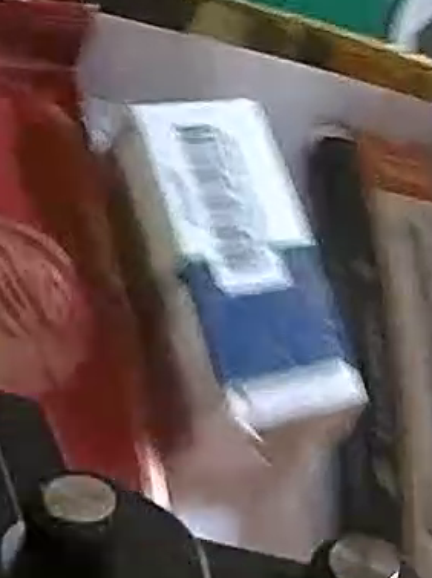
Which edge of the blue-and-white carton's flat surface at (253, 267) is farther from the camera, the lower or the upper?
upper

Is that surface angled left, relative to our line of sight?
no

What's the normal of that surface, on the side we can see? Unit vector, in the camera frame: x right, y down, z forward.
x=0.46, y=-0.42, z=-0.79

